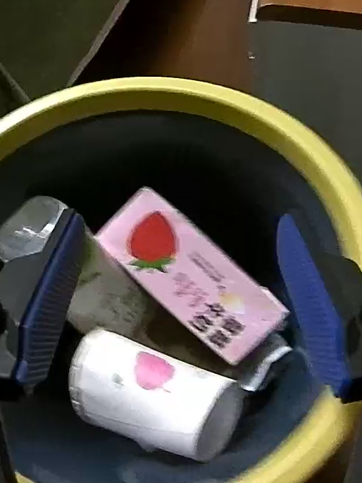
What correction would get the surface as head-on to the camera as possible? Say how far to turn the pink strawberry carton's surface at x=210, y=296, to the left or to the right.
0 degrees.

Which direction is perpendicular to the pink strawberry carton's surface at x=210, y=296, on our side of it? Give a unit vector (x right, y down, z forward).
[-0.06, -0.05, -1.00]

